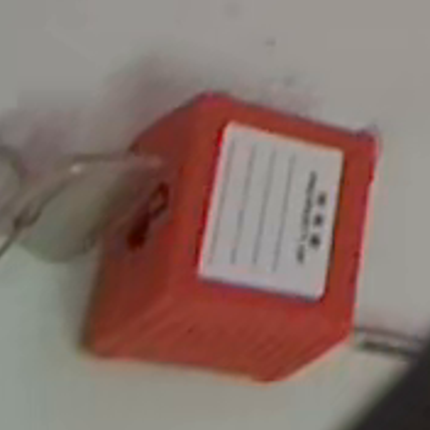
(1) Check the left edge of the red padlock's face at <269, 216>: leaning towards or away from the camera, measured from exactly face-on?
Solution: towards
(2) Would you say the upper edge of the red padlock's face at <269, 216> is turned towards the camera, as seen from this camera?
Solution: no
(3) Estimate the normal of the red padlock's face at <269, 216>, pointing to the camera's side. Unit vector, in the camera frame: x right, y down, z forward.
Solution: [0.62, -0.29, -0.73]
